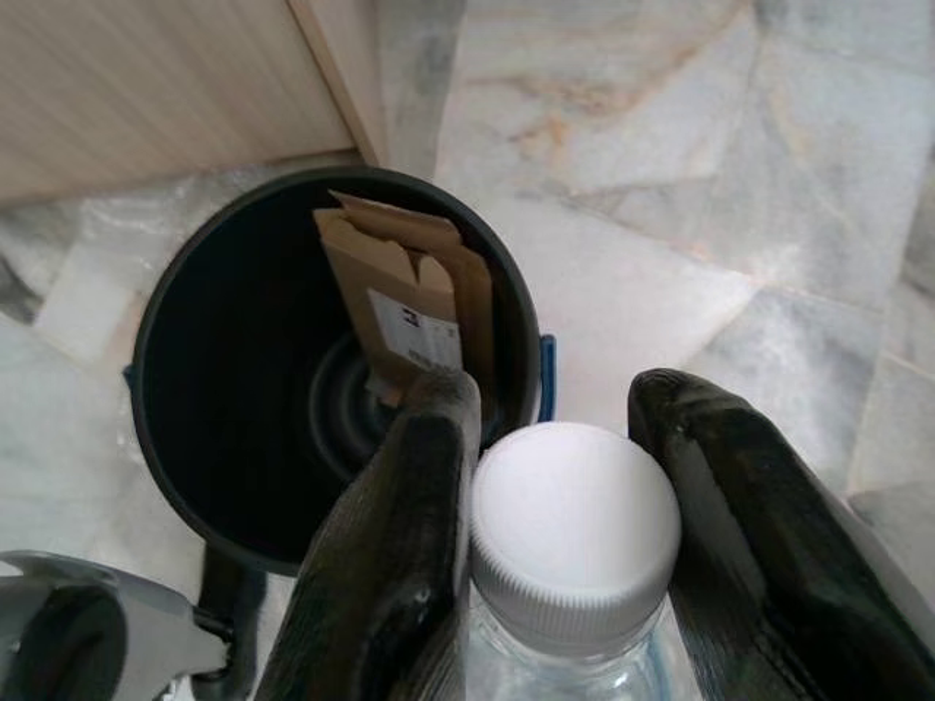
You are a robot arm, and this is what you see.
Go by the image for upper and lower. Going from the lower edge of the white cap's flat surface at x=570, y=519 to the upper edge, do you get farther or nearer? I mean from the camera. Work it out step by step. Normal (right, down, forward): x=-0.02, y=-0.67, z=-0.74
Result: Farther
